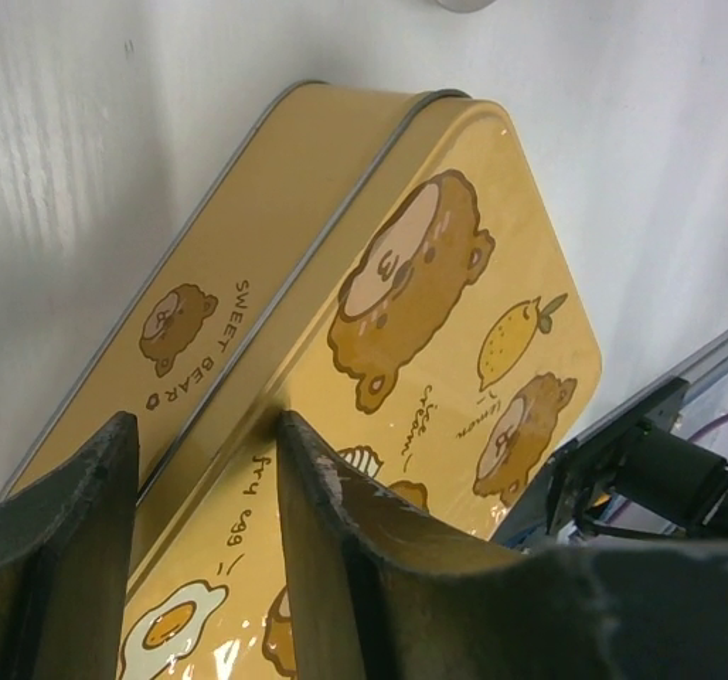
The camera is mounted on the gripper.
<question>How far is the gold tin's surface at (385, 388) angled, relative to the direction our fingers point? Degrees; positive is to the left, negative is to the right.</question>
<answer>-36</answer>
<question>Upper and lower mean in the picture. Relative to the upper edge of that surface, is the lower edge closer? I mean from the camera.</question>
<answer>No</answer>
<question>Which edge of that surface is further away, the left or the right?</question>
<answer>Right</answer>
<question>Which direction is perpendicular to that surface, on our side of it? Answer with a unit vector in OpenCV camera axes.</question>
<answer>x=0.72, y=0.39, z=-0.58</answer>
